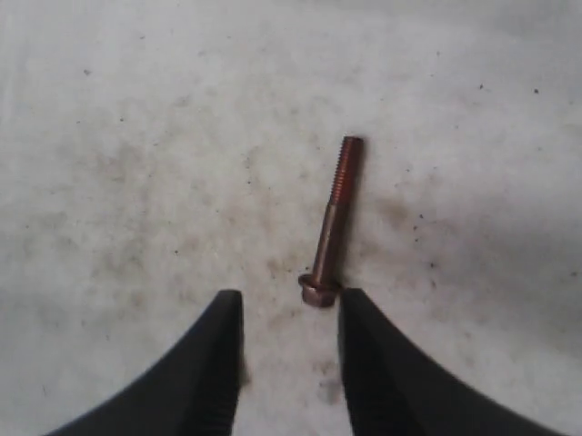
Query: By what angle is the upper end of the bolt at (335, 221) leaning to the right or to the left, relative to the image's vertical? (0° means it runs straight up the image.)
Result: 14° to the right
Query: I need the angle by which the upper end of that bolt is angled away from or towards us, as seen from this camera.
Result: 8° towards us
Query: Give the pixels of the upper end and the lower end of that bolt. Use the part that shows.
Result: (355, 137) and (314, 306)
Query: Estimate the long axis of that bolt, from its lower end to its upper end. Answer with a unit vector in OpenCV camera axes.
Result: x=0.22, y=-0.96, z=-0.14
